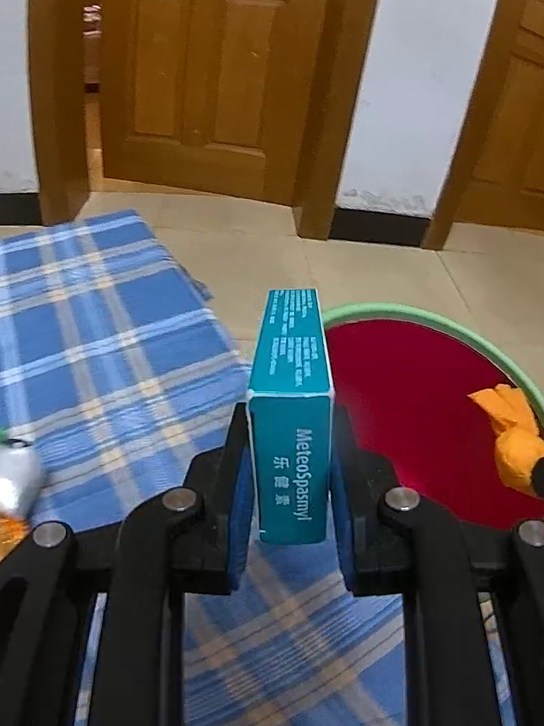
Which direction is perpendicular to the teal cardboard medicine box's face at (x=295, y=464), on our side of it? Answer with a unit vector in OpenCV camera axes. x=-0.07, y=0.37, z=-0.93
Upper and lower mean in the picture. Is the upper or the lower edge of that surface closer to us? upper
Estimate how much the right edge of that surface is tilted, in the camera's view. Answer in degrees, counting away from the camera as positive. -1
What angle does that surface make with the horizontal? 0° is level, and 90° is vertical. 65°
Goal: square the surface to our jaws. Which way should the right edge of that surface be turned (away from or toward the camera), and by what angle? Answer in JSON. {"turn": "away", "degrees": 1}
